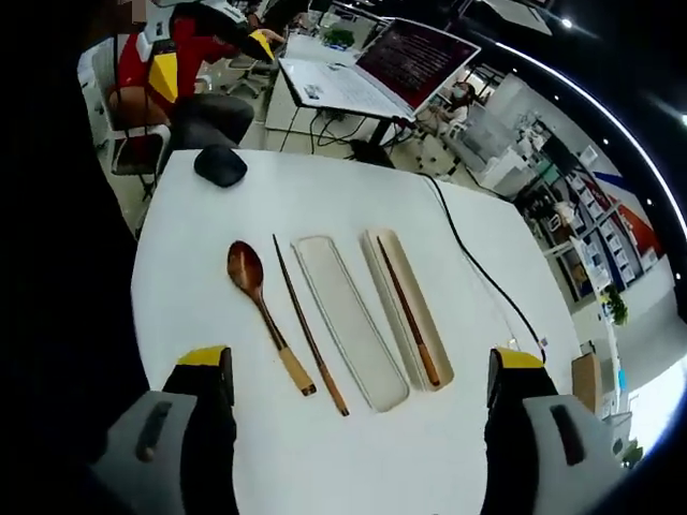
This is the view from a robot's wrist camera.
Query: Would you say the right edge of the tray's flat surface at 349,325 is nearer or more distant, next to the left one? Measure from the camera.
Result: more distant
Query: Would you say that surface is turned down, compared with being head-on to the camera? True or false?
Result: false
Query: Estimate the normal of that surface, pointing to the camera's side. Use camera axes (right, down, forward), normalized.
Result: [0.35, -0.51, -0.79]
